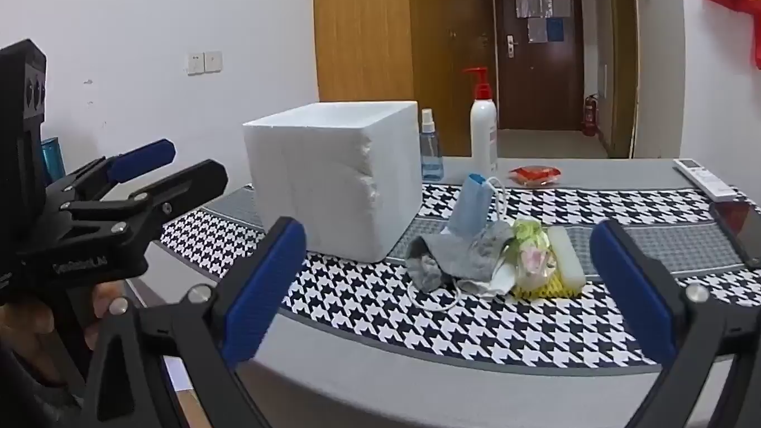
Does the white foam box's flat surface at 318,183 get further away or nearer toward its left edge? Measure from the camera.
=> Further away.
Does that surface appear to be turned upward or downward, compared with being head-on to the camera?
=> Downward.
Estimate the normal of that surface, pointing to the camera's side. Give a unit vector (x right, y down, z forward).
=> (-0.38, 0.44, -0.82)
